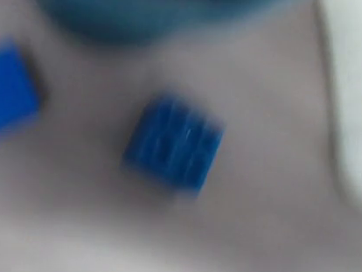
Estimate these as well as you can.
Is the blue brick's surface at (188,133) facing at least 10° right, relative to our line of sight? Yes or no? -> yes
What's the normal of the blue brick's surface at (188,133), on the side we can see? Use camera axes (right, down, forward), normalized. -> [0.44, -0.08, -0.89]
